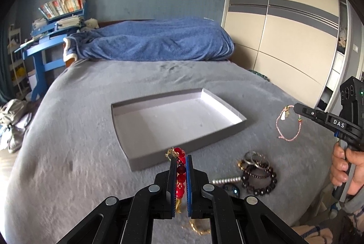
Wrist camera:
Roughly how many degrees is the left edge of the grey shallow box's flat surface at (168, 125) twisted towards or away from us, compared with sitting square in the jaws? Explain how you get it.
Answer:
Normal (right, down, forward): [0.11, -0.79, -0.60]
Line between the fingertips: [1.00, 0.01, 0.01]
Result: towards by 6°
